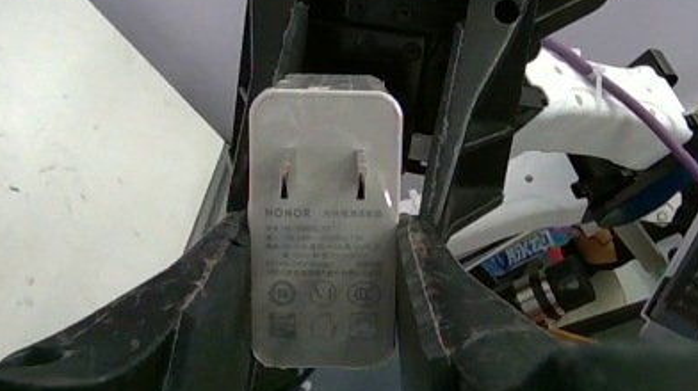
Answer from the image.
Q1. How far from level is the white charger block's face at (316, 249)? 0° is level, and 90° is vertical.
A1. 70 deg.

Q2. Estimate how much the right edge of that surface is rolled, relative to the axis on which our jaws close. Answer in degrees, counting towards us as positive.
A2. -3

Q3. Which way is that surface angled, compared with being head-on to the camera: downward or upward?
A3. Downward.

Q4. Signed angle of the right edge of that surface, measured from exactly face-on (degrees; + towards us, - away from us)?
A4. 0

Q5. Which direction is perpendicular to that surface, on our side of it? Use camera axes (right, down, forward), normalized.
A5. [0.04, 0.15, -0.99]

